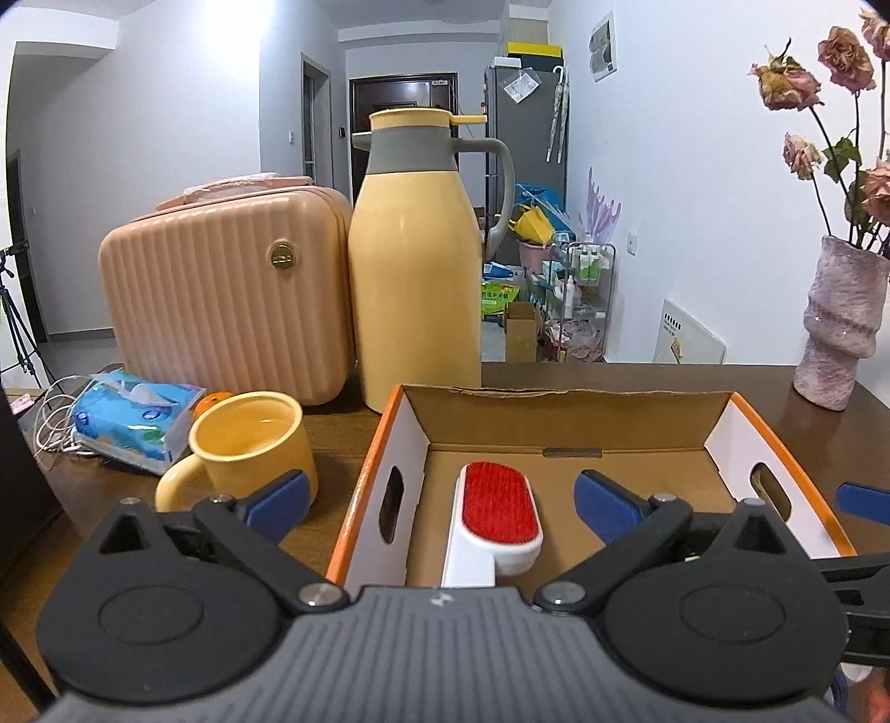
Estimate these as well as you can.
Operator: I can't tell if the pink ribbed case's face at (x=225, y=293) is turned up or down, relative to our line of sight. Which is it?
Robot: Down.
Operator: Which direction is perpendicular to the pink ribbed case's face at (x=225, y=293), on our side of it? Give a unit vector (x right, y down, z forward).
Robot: (0.03, 0.43, -0.90)
